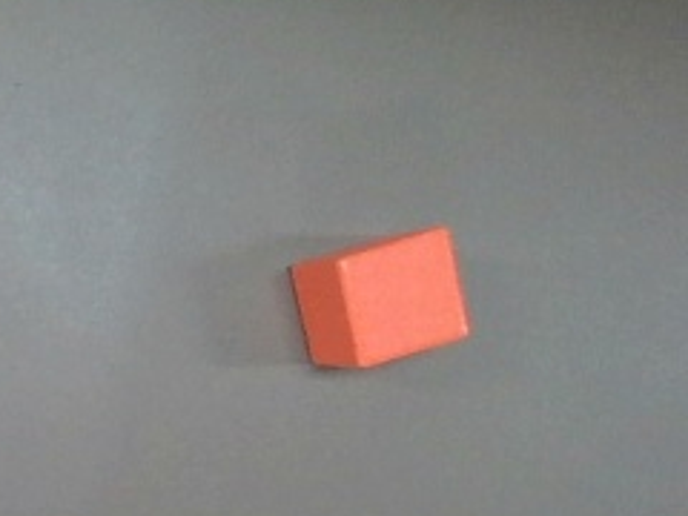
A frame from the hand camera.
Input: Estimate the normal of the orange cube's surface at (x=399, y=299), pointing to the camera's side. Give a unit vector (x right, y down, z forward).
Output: (0.44, 0.02, -0.90)
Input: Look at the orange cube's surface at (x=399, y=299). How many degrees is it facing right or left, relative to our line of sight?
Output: right by 28°
